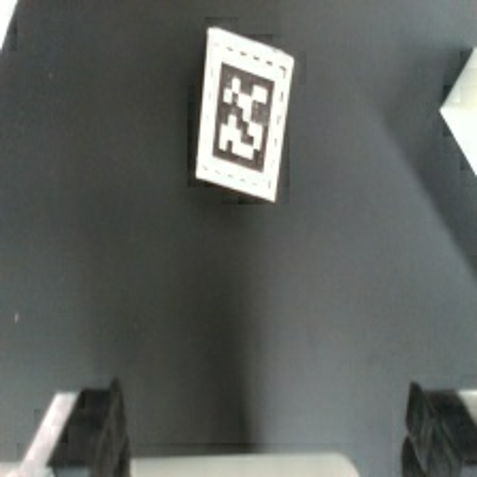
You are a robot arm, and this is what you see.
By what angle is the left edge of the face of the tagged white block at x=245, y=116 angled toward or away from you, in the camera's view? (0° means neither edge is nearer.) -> 1° toward me
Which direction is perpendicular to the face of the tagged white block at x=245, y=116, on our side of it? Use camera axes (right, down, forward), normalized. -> [0.00, 0.33, -0.94]
